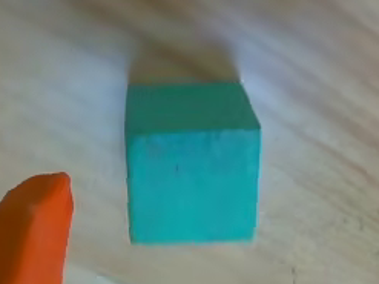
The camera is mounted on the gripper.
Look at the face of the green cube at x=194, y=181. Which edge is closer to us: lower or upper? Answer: the upper edge
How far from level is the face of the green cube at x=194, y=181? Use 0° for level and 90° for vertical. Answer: 0 degrees
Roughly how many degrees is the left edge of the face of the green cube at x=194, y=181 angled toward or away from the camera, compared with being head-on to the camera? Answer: toward the camera by 5 degrees
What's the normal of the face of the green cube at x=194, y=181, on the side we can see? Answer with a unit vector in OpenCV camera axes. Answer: [0.07, 0.41, -0.91]
